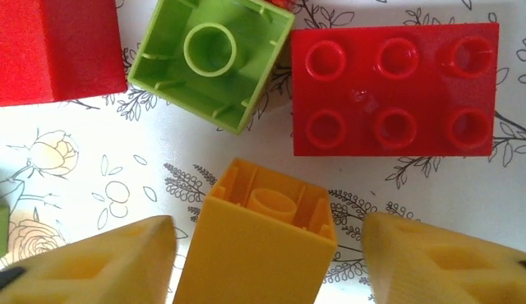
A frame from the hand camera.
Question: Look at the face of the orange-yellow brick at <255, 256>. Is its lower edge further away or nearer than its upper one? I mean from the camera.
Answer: further away

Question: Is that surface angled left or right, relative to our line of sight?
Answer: left

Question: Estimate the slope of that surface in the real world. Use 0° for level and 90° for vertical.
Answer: 4 deg

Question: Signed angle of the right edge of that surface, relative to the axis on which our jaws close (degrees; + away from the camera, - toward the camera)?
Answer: -6

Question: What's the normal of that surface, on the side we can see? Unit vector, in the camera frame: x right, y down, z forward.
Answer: [-0.11, 0.20, -0.97]

